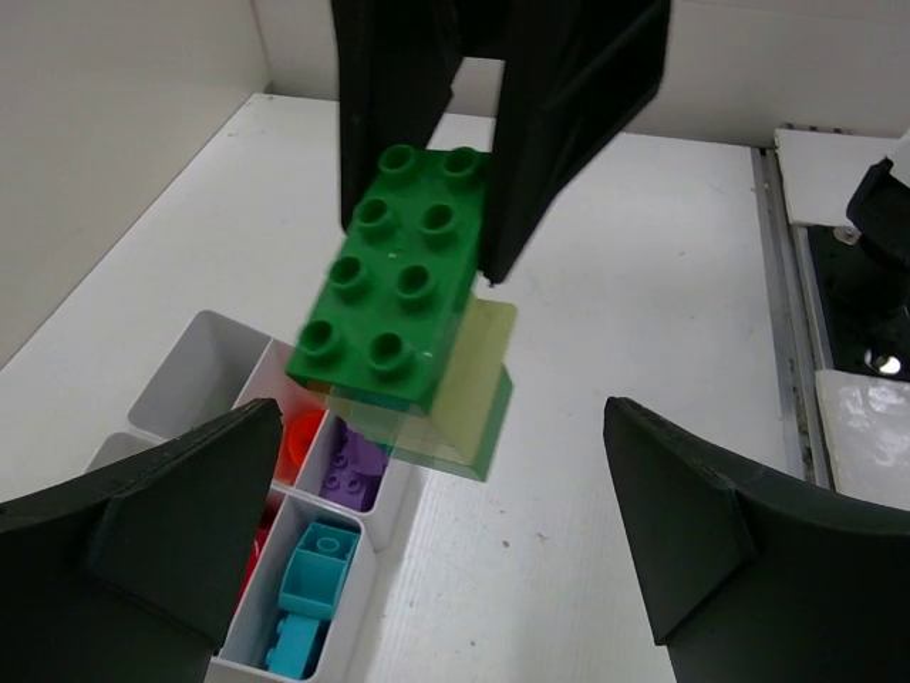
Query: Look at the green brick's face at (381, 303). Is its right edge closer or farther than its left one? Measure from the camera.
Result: closer
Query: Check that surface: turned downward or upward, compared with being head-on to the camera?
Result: up
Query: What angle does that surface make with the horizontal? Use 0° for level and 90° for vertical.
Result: 14 deg
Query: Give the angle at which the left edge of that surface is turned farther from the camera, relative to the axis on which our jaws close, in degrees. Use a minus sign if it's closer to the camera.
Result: 11
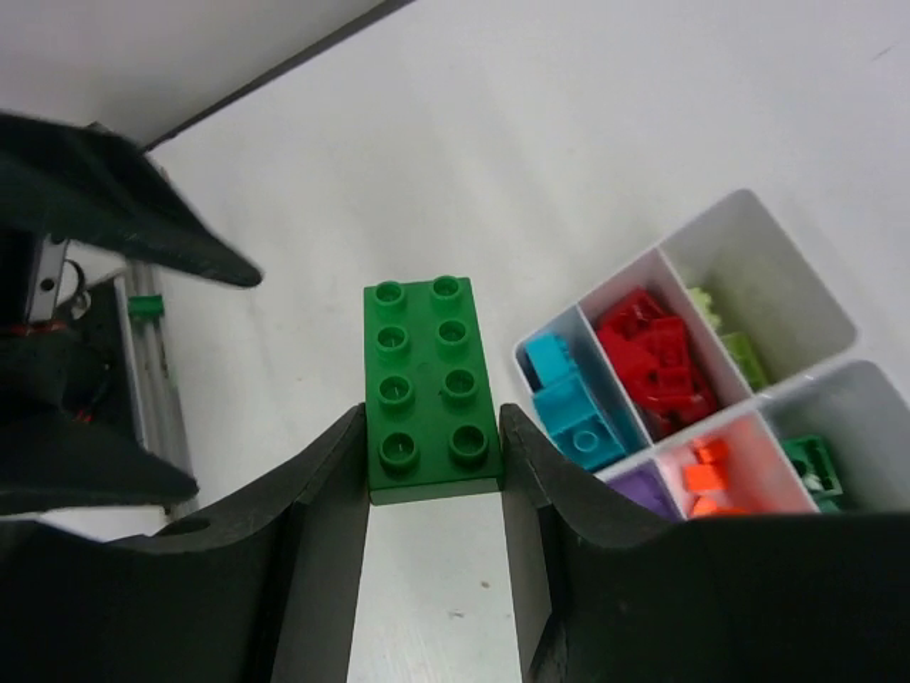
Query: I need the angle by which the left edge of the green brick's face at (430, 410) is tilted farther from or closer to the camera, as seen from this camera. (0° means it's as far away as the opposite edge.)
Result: 4 deg farther
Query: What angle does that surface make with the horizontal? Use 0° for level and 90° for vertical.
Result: 27 deg
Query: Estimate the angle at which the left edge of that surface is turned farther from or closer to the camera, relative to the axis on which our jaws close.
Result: 0 deg
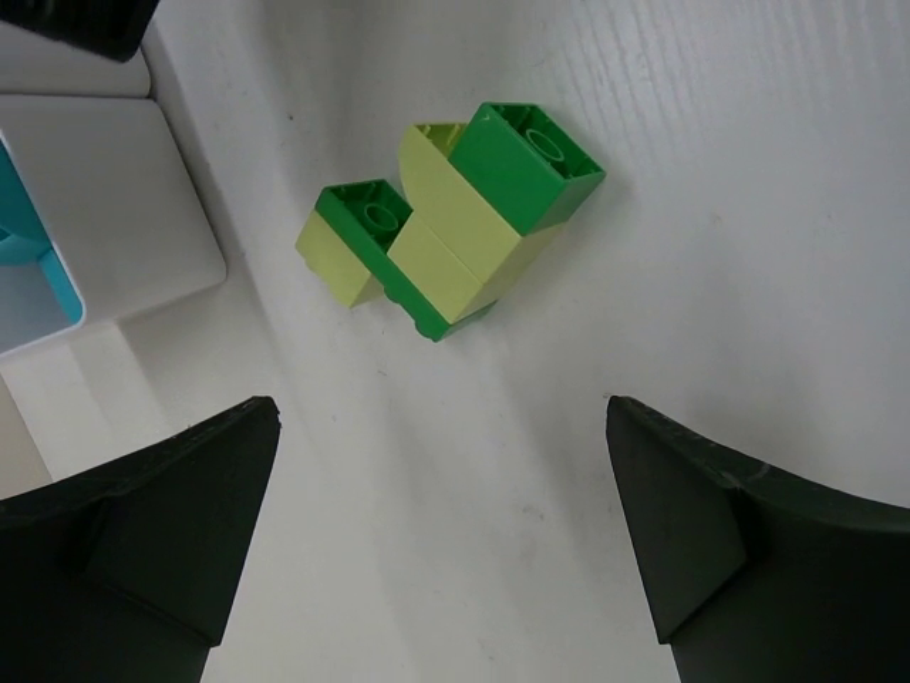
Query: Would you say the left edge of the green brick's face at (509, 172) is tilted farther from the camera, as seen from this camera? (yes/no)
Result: yes
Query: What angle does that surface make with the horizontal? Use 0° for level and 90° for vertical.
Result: 1 deg
